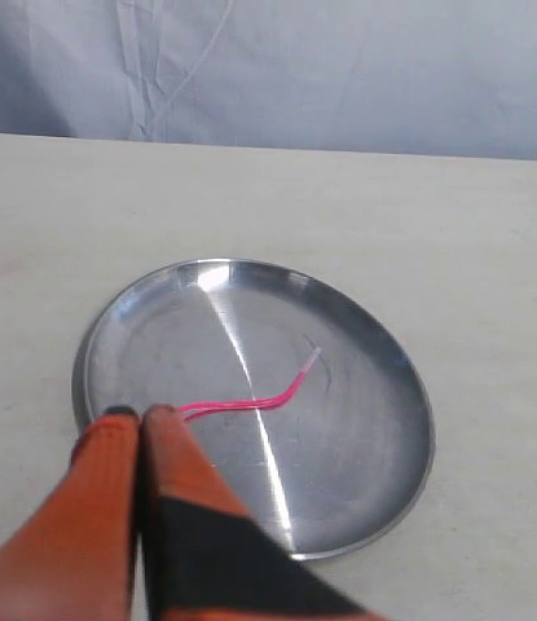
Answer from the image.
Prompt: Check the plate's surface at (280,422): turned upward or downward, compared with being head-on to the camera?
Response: Up

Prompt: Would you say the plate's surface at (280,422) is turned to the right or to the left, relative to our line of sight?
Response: Right

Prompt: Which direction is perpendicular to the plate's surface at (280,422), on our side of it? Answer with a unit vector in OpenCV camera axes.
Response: [0.24, -0.65, -0.72]

